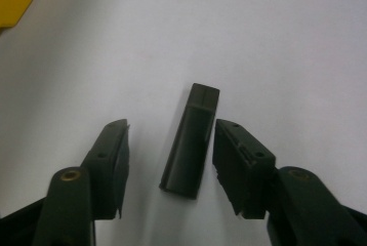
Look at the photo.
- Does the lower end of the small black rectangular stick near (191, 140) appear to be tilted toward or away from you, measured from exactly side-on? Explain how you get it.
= Ends: lower (177, 195); upper (206, 85)
Axis, upper to lower (right, down, forward): [-0.26, 0.89, -0.37]
Result: Toward me
